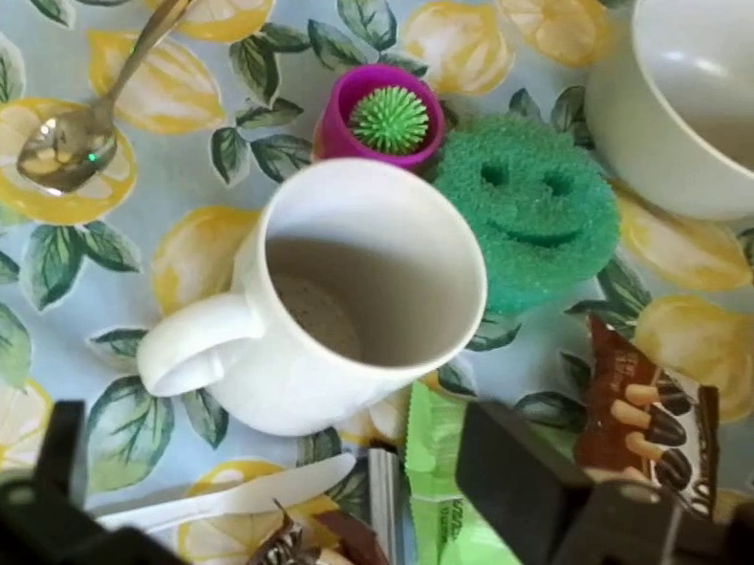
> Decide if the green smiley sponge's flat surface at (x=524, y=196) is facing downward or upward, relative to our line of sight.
up
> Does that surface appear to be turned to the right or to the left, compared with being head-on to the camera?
right
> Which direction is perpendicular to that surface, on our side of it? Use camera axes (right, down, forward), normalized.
(0.44, -0.42, -0.79)
